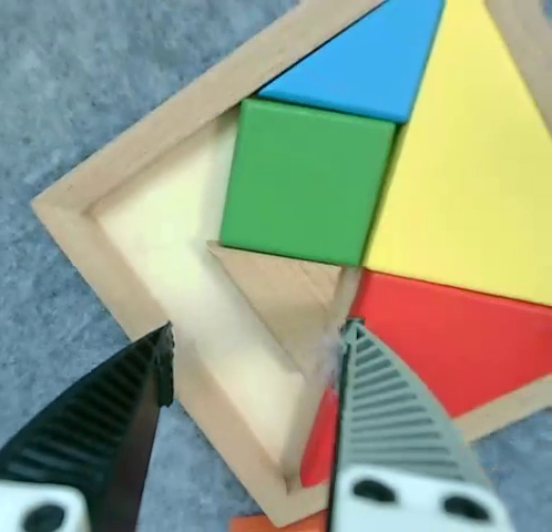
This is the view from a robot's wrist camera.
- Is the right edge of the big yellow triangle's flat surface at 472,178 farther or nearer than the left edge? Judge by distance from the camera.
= Farther.
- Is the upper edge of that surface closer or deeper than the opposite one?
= Closer.
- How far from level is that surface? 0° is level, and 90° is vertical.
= 2°.
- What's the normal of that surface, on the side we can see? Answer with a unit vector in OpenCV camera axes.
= (0.07, 0.28, -0.96)
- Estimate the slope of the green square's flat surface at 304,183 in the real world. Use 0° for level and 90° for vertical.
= 1°.
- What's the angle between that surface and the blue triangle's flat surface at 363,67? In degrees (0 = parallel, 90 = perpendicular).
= 1°.
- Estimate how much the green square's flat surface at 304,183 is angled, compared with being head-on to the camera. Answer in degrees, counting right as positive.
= 6
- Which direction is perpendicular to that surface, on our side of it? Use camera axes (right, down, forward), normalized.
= (0.05, 0.29, -0.96)
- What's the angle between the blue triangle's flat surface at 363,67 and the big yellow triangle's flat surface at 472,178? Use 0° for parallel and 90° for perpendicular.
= 1°.
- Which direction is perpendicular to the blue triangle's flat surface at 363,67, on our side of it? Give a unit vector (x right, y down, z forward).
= (0.05, 0.28, -0.96)
